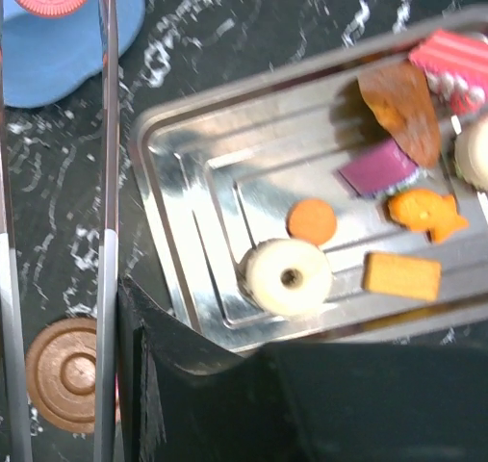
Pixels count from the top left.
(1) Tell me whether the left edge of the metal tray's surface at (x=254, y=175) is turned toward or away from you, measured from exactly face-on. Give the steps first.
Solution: Normal (right, down, forward): x=0.23, y=-0.04, z=-0.97
Result: toward me
